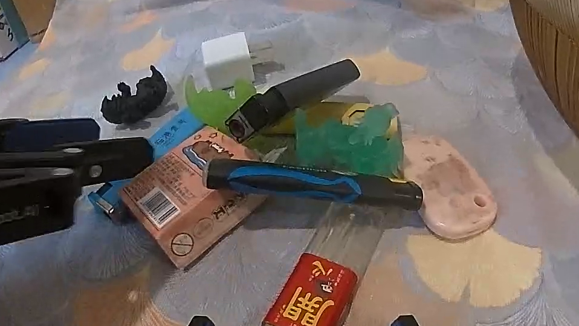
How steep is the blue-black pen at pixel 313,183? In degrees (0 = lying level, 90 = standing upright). 13 degrees
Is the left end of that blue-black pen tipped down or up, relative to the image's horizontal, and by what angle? 6 degrees up
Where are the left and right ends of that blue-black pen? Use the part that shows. 204,173 and 423,197
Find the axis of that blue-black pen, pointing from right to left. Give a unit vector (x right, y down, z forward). x=-0.99, y=-0.11, z=-0.03
